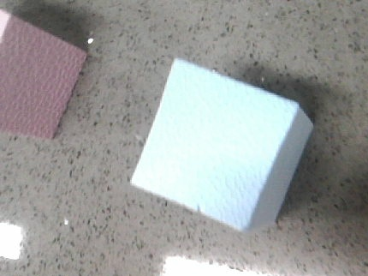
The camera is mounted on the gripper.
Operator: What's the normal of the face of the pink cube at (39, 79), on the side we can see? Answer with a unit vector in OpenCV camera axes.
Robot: x=0.83, y=0.41, z=-0.39
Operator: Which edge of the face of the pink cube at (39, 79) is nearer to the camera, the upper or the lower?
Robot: Upper
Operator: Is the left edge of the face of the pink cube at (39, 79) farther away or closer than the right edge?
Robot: Closer
